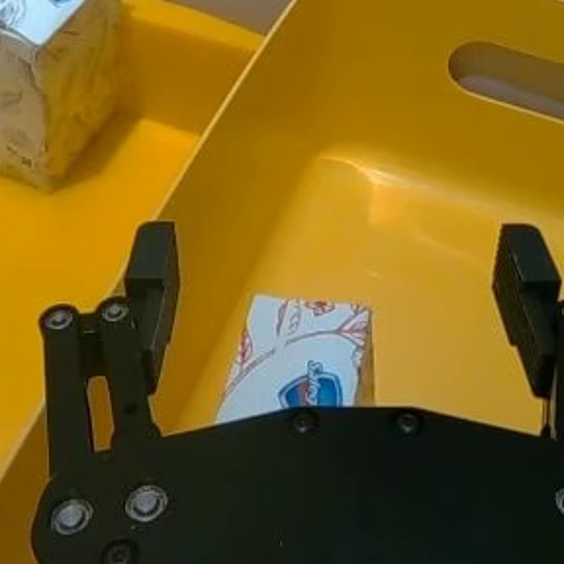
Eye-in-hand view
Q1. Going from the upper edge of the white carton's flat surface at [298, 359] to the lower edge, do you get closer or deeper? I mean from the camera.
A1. Closer.

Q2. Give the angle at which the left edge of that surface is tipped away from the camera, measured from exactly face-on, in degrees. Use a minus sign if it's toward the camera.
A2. 0

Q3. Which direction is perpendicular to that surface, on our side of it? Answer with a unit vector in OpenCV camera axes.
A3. (-0.01, -0.54, -0.84)

